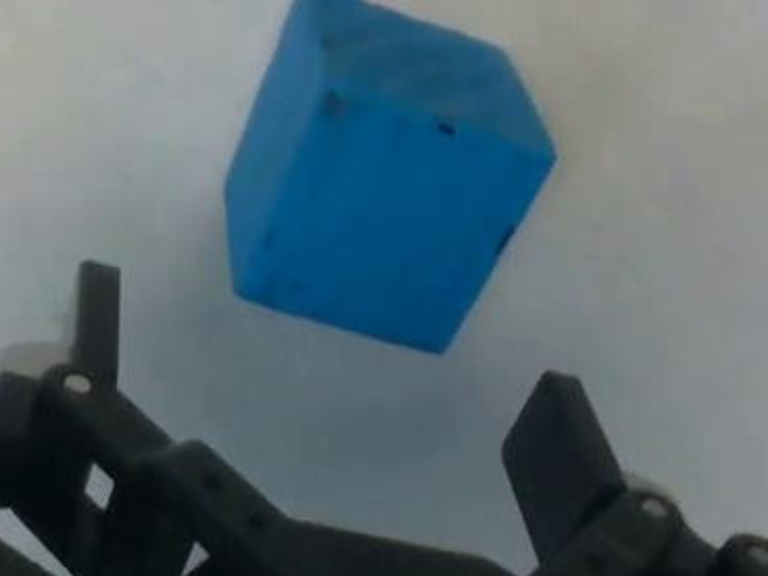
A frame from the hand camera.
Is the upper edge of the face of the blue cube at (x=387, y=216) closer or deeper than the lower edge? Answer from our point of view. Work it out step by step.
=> Normal (right, down, forward): (0.17, 0.53, -0.83)
Result: closer
